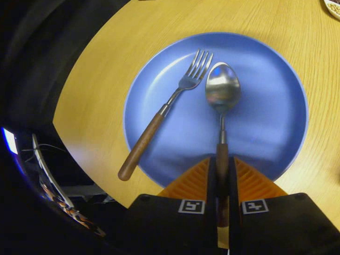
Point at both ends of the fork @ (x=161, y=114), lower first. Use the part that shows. (x=120, y=179) and (x=212, y=53)
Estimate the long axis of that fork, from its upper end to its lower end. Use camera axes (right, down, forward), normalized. (-0.52, 0.85, -0.08)
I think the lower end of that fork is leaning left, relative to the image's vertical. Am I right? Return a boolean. True
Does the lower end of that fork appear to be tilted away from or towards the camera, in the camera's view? Towards
